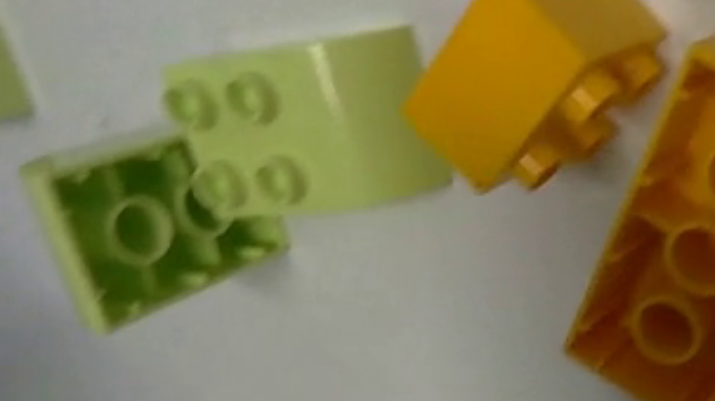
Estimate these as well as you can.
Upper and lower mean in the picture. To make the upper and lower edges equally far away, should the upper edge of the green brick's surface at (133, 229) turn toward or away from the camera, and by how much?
0°
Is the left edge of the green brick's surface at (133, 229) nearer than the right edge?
yes
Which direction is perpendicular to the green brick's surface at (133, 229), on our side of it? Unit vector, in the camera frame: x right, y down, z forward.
(0.76, -0.01, -0.65)
